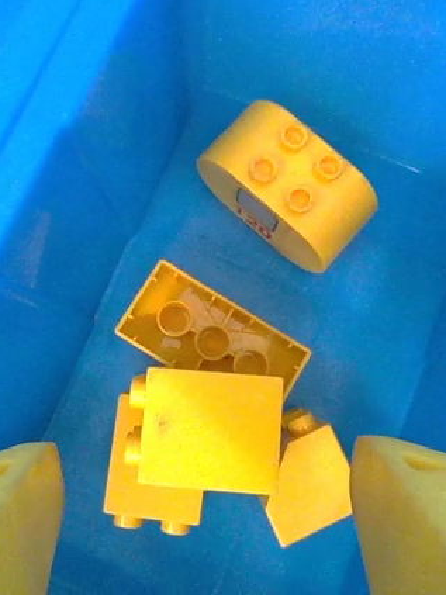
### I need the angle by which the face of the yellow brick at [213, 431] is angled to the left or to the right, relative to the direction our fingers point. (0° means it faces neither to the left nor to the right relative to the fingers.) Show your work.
Normal (right, down, forward): [0.03, -0.12, -0.99]
Fingers: [-0.04, -0.49, 0.87]
Result: 0 deg

